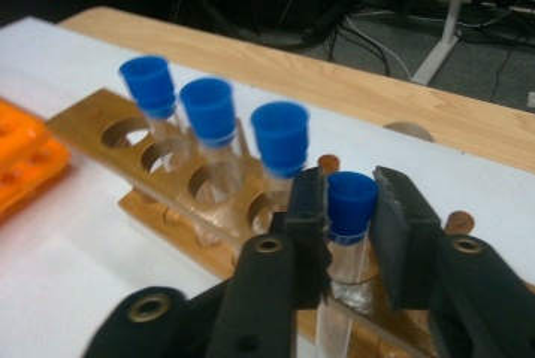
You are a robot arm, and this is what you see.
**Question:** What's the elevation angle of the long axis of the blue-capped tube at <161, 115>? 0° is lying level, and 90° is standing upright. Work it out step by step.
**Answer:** Ends: lower <182, 167>; upper <138, 57>
Axis, upper to lower (right, down, forward): [0.08, 0.67, 0.74]
Up: [-0.17, -0.64, -0.75]
Result: 84°

